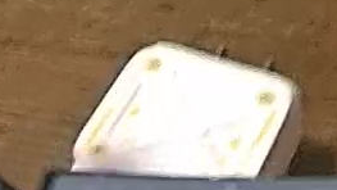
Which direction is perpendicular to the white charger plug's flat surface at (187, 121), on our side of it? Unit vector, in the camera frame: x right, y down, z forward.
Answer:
(-0.06, -0.62, -0.78)
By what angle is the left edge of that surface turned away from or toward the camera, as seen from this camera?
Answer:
away by 3 deg
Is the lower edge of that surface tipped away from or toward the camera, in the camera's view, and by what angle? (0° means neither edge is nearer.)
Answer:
toward by 37 deg
